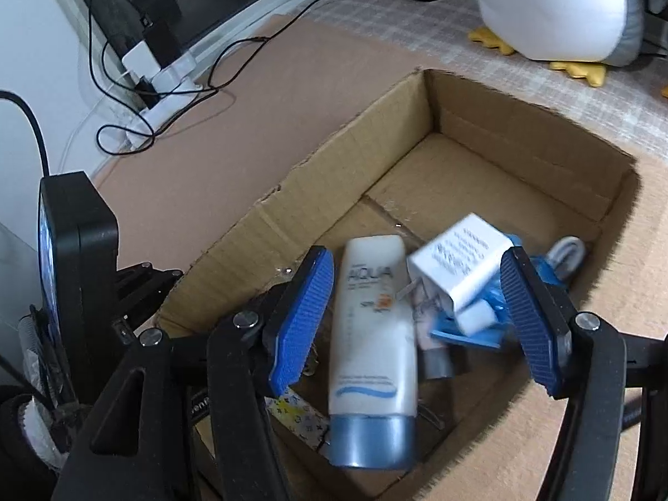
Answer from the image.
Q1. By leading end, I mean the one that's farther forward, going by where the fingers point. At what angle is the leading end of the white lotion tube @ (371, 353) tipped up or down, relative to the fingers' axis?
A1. 28° up.

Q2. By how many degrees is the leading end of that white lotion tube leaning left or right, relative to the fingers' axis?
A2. 4° left.

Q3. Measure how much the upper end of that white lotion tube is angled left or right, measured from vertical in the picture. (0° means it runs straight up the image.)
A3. 1° left.

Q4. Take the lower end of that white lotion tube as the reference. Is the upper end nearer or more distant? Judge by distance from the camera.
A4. More distant.

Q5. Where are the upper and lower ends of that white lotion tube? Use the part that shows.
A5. (372, 234) and (375, 470)

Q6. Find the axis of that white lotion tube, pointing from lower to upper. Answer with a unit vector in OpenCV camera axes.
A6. (0.09, -0.84, 0.53)

